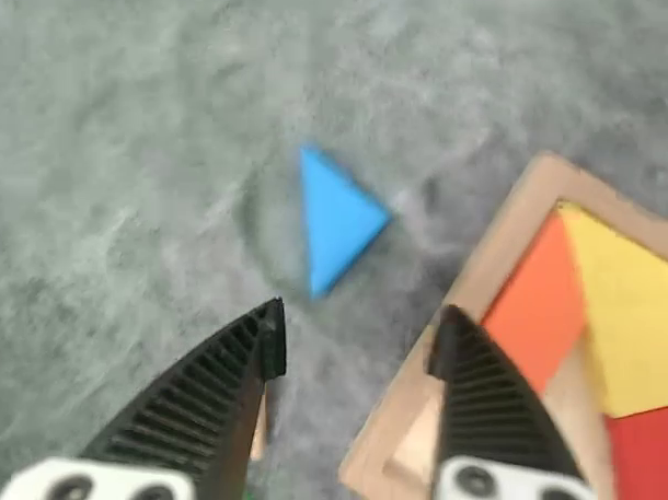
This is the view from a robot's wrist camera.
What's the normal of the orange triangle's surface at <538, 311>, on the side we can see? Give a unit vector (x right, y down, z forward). (0.00, 0.12, -0.99)
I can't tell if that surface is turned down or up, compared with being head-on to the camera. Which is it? Down.
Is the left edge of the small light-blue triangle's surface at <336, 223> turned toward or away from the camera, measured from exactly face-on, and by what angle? 3° away from the camera.
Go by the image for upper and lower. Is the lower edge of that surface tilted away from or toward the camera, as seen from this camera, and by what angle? 1° away from the camera.
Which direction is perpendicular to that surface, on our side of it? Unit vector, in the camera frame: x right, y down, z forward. (-0.06, 0.07, -1.00)
